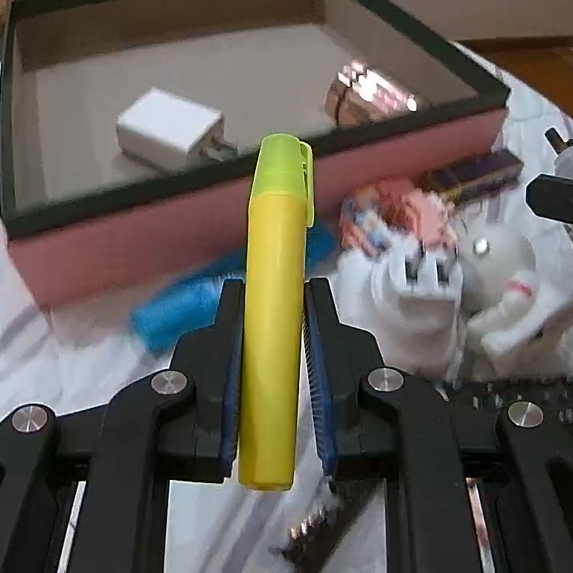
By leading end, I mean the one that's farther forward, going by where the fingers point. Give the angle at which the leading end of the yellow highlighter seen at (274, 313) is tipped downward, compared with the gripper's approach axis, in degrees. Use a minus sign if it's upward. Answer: -39
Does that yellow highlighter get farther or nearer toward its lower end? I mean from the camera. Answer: Nearer
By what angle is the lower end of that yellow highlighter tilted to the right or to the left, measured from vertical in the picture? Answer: To the left by 3°
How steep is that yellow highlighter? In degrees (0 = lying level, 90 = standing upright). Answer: 10°
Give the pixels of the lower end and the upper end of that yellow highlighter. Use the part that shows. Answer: (264, 490) and (282, 134)
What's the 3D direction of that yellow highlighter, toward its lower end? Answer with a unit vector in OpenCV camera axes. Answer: (-0.04, 0.93, -0.38)
